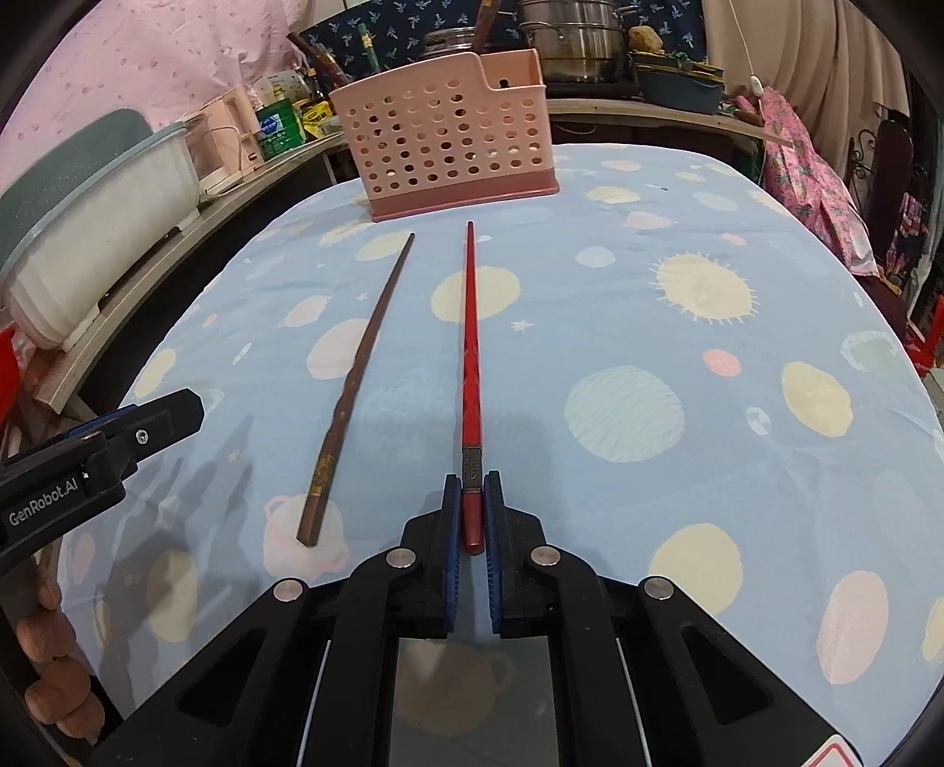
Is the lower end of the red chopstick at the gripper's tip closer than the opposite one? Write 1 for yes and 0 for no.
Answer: 1
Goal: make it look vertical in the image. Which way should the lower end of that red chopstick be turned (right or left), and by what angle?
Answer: 0°.
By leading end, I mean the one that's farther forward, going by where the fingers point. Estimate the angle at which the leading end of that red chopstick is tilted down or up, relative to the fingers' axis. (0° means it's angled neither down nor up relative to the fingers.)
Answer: Up by 35°.
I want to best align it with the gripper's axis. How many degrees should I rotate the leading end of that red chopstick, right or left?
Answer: Turn it right by 1°.
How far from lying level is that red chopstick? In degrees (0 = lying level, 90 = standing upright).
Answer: 1°.
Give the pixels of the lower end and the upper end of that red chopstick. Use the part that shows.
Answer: (472, 555) and (470, 221)
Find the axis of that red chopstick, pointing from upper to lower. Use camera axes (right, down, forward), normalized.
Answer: x=0.01, y=0.74, z=-0.68
